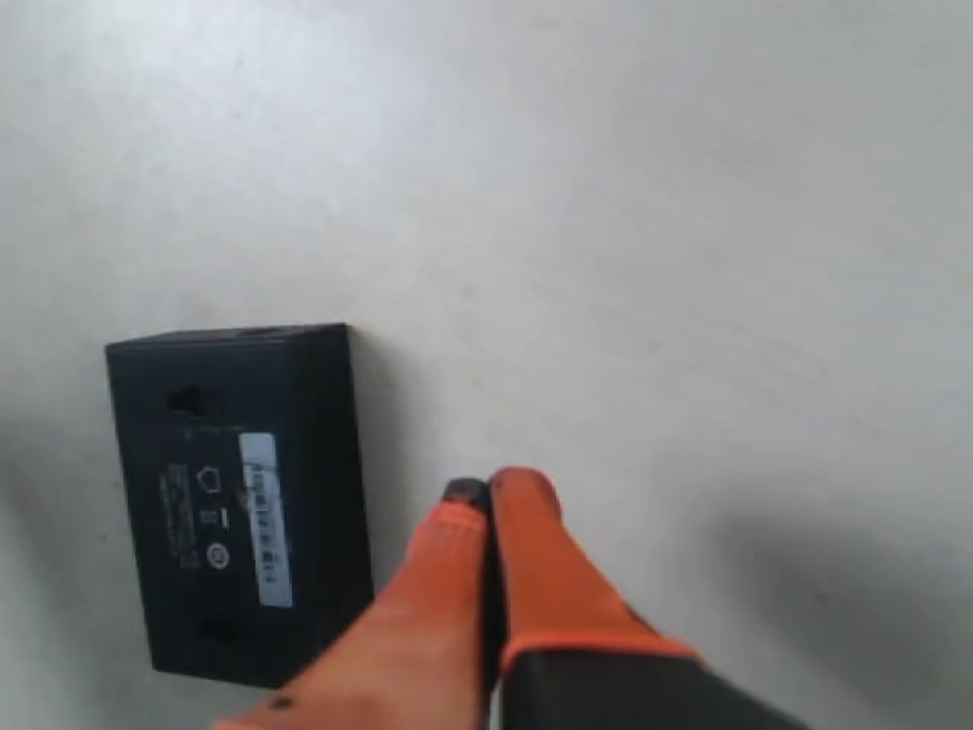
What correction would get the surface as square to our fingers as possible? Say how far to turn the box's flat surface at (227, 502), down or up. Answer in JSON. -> {"turn": "down", "degrees": 9}
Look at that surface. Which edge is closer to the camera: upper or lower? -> Upper.
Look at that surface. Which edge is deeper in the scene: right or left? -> Left.
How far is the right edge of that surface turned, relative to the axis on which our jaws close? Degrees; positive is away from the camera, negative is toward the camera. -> -23
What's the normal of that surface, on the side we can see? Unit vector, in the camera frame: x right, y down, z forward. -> x=-0.37, y=0.20, z=-0.91
